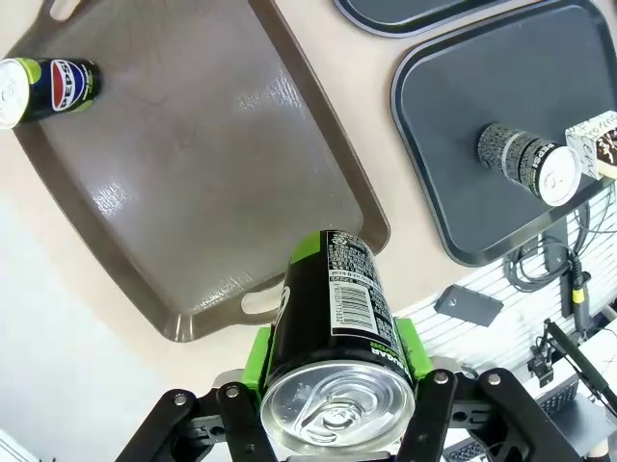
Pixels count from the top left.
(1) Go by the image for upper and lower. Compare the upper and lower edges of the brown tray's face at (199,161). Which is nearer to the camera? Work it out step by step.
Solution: Normal (right, down, forward): (0.08, 0.43, -0.90)
Result: upper
